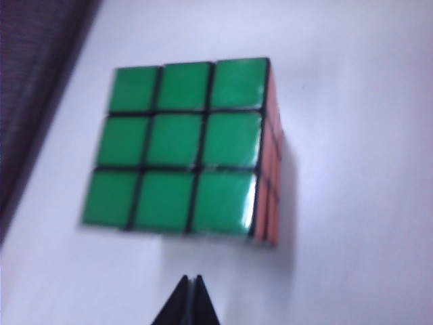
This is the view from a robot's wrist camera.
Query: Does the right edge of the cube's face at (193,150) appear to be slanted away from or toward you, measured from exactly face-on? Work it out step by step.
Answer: Normal (right, down, forward): (-0.26, -0.30, -0.92)
Result: toward
